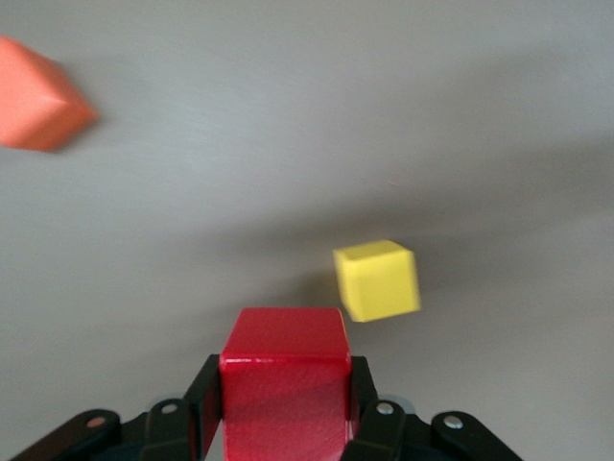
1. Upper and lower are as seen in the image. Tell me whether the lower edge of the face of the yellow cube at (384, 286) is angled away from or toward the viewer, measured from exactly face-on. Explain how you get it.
Normal (right, down, forward): [0.08, 0.20, -0.98]
Result: away
